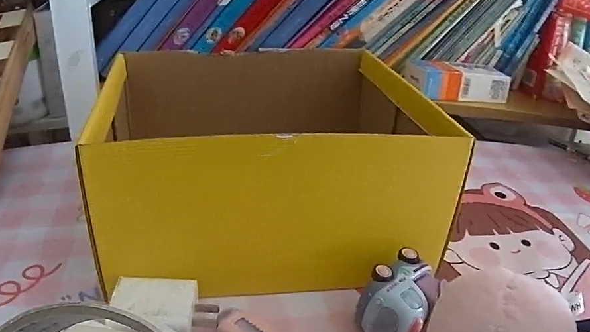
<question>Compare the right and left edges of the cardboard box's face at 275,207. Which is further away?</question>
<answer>the right edge</answer>
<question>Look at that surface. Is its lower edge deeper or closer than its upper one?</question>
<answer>deeper</answer>
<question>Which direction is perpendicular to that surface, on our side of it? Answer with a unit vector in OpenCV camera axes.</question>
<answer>x=0.19, y=0.47, z=-0.86</answer>
